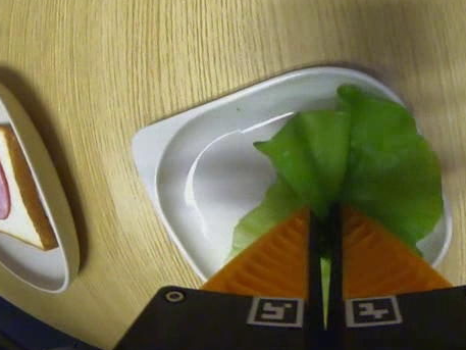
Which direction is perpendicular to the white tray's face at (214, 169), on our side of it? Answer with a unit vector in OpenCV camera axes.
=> x=-0.27, y=0.27, z=-0.92
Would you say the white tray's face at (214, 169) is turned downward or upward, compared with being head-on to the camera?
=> down
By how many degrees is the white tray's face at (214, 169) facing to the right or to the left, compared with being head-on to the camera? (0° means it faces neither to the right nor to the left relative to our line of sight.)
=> left by 20°
